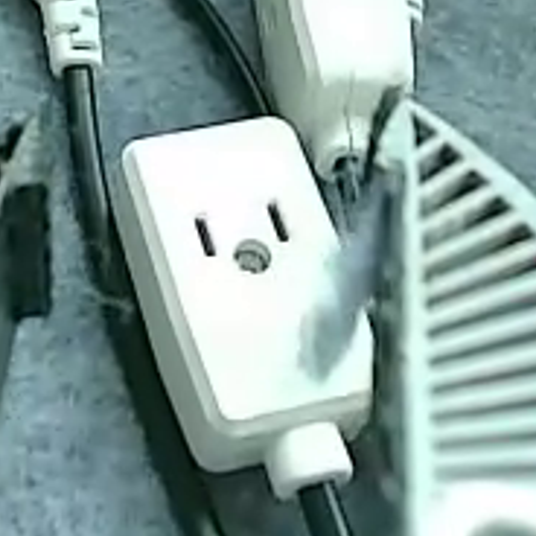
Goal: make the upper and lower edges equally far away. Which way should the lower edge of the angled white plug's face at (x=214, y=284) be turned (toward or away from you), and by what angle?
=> Turn it away from me by 32°.
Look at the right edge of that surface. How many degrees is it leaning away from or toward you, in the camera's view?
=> Away by 9°.
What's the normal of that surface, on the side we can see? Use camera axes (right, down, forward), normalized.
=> [0.17, -0.54, -0.83]
